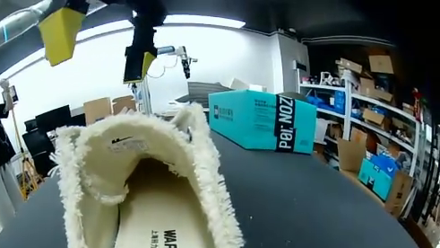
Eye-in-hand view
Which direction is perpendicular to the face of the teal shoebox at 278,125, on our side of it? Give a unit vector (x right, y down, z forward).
x=0.31, y=0.12, z=-0.94
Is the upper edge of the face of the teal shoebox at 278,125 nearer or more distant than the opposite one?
Nearer.
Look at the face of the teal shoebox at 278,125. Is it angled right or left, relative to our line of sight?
Right.
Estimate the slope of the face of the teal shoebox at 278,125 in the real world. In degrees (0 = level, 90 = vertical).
89 degrees.
